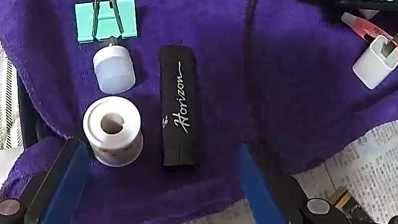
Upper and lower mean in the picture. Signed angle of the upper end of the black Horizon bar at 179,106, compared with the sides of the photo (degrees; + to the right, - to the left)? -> -3
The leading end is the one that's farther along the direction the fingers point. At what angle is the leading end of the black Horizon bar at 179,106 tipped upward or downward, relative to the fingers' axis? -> 42 degrees upward.
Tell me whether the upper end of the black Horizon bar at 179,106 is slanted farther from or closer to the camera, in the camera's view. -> Farther from the camera.
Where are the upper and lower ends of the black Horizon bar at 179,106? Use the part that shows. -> 176,45 and 182,167
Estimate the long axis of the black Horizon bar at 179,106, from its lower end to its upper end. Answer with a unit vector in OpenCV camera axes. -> [-0.07, -0.91, 0.41]
